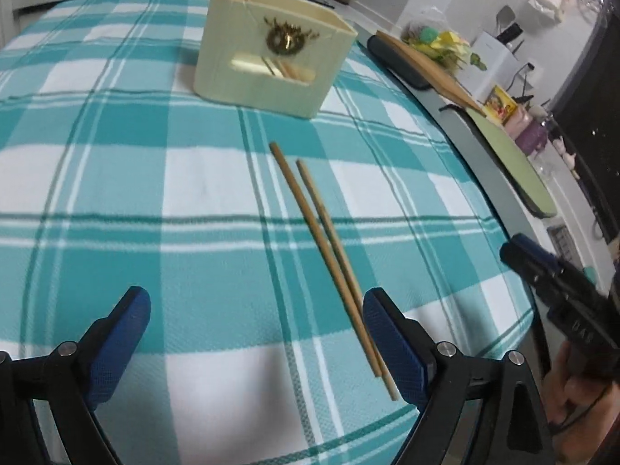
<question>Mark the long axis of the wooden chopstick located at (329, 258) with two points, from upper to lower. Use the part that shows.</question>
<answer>(271, 142) and (379, 376)</answer>
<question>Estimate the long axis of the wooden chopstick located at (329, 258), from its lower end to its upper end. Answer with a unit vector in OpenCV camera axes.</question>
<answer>x=-0.40, y=-0.84, z=0.36</answer>
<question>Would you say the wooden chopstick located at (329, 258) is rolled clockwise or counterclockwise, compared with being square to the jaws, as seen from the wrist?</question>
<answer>CCW.</answer>
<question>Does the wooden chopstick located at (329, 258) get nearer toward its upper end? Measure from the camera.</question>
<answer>No.</answer>
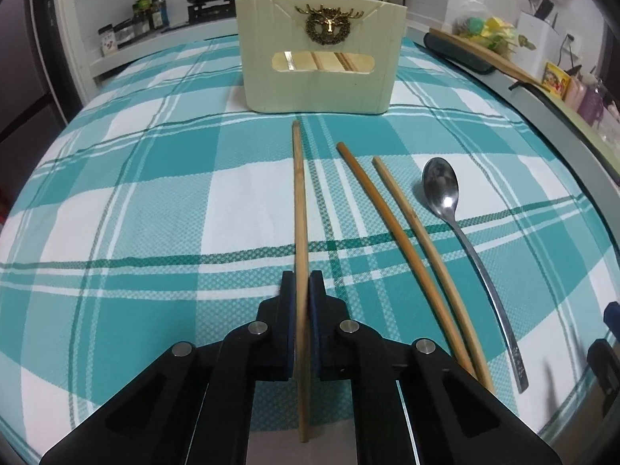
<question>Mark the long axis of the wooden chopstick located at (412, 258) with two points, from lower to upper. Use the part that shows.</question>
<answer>(471, 379) and (338, 143)</answer>
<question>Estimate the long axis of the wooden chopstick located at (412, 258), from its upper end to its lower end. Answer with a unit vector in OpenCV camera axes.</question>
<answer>x=0.32, y=0.79, z=-0.52</answer>
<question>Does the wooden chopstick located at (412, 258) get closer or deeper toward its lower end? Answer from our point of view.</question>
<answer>Closer.</answer>
